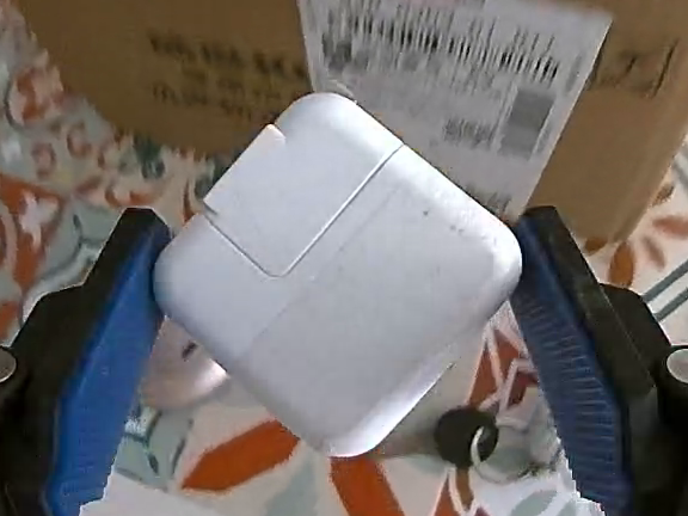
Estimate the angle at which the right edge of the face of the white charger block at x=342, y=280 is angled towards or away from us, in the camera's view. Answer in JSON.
{"direction": "towards", "degrees": 6}
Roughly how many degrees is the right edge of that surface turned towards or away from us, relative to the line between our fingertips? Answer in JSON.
{"direction": "towards", "degrees": 7}
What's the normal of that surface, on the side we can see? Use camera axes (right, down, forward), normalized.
(-0.10, -0.02, -0.99)
